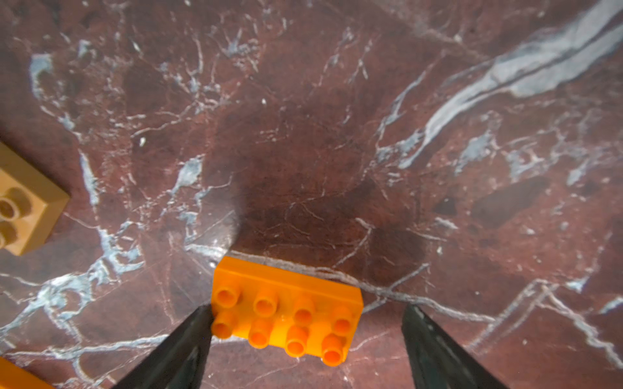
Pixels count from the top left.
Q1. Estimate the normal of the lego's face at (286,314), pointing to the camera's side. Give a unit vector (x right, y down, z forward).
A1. x=-0.02, y=0.21, z=-0.98

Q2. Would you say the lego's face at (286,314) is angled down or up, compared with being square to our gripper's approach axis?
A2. up

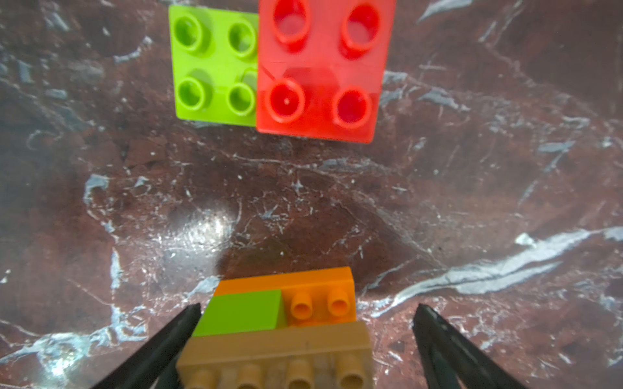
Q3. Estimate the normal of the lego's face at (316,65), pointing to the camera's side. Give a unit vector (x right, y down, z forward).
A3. x=-0.02, y=0.32, z=-0.95

